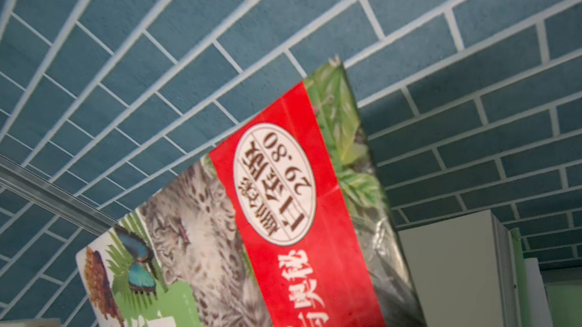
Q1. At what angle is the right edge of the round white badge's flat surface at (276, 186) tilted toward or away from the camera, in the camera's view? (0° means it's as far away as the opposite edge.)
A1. 50 degrees toward the camera

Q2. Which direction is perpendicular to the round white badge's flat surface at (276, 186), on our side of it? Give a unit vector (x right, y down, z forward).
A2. (-0.73, 0.06, -0.68)

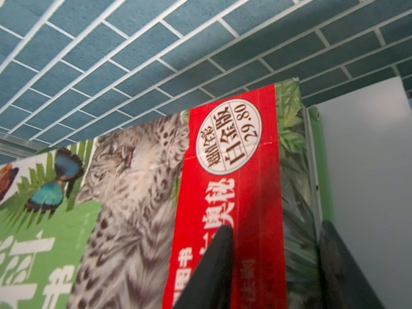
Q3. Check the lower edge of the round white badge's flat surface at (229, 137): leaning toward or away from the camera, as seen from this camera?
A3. toward the camera

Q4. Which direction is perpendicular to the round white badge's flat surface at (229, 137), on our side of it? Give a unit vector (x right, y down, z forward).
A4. (-0.60, -0.39, -0.70)

